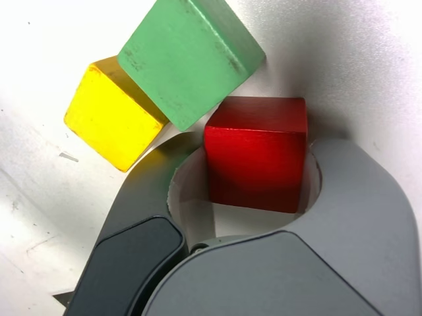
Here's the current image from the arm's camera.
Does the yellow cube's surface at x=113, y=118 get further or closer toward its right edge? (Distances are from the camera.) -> closer
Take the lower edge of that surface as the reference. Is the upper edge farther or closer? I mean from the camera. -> closer
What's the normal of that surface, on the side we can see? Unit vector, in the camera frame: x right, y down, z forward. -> (-0.28, 0.50, -0.82)
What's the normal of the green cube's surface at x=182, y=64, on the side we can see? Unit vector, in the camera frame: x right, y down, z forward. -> (-0.28, 0.50, -0.82)
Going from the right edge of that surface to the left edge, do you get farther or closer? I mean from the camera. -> farther
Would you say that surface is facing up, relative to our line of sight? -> no
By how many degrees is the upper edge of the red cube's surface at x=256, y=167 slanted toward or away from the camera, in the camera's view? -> toward by 28°
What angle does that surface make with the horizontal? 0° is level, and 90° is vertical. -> 4°
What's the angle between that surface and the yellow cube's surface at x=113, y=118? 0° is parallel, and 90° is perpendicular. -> 4°
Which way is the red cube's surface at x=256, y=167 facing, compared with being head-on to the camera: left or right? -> left
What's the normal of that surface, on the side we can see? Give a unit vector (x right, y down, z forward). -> (-0.27, 0.44, -0.85)
